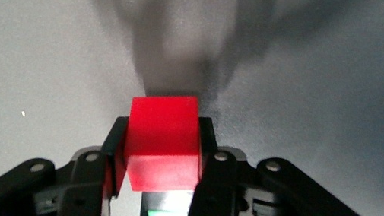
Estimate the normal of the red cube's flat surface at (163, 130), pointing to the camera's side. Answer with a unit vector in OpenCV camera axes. [-0.01, -0.53, -0.85]
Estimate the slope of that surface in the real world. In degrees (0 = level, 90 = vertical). 82 degrees
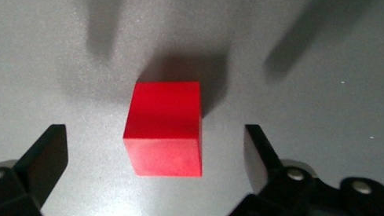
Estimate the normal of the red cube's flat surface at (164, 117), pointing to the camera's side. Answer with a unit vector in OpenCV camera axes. [-0.08, -0.61, -0.79]
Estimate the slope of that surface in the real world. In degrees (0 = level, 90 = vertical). 89 degrees
